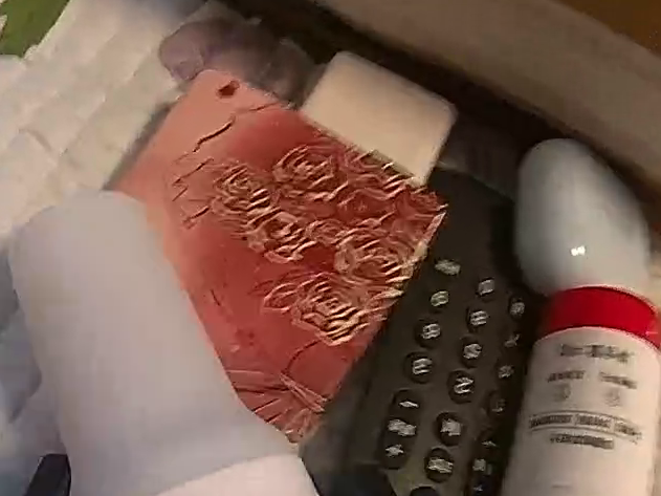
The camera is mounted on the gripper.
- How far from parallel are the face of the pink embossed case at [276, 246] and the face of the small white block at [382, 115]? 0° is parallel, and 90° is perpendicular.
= 8°.
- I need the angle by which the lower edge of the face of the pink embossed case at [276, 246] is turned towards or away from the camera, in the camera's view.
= 13° towards the camera.
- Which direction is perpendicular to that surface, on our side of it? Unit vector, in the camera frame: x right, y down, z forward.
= x=0.06, y=-0.23, z=-0.97
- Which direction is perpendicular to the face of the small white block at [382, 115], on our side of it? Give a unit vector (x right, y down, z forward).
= x=0.10, y=-0.36, z=-0.93
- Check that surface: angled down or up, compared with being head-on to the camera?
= Up.
